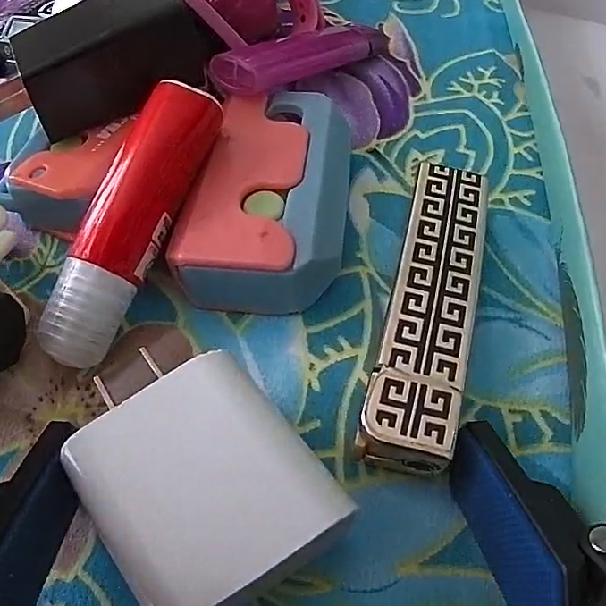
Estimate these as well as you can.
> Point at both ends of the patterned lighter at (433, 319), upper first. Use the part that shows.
(453, 167) and (404, 471)
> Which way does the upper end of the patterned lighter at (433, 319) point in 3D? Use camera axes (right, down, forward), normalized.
[0.27, -0.81, 0.53]
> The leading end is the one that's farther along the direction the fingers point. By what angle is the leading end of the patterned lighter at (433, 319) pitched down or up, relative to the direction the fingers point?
Up by 41 deg
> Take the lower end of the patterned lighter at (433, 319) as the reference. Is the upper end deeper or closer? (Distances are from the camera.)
Deeper
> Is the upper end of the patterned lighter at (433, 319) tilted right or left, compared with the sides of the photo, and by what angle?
Right by 9 deg
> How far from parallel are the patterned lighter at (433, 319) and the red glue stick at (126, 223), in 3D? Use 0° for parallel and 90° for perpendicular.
23 deg
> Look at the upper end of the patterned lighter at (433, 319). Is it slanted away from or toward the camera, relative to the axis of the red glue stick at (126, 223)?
Away from the camera
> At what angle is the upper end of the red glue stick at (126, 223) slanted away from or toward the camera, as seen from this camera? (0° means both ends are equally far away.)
Away from the camera by 10 deg
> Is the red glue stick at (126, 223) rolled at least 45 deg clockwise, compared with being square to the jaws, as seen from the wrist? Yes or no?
No
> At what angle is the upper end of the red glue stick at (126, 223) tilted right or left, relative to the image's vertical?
Right by 27 deg
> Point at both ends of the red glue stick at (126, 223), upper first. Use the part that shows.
(199, 88) and (60, 362)
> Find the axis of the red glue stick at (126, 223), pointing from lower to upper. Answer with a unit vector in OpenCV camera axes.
[0.39, -0.90, 0.16]
